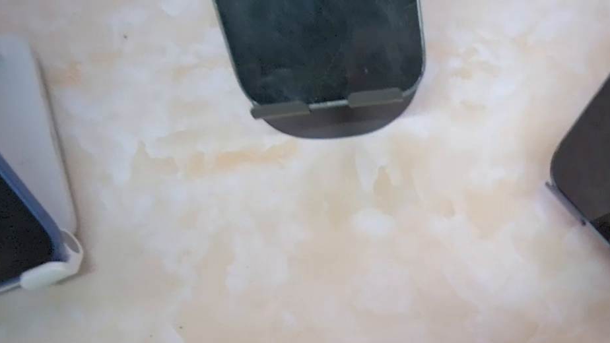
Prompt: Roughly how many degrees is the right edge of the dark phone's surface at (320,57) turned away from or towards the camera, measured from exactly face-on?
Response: 5 degrees towards the camera

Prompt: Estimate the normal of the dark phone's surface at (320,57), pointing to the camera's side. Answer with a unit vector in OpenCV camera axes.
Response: (-0.13, 0.18, -0.97)

